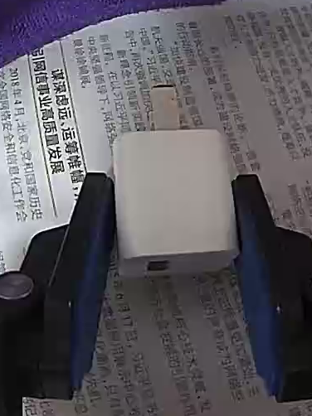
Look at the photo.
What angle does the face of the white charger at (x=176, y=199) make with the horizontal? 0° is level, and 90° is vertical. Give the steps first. Normal (right, down, forward): [0.05, -0.25, -0.97]
Up: [0.09, -0.29, -0.95]
Result: 3 deg
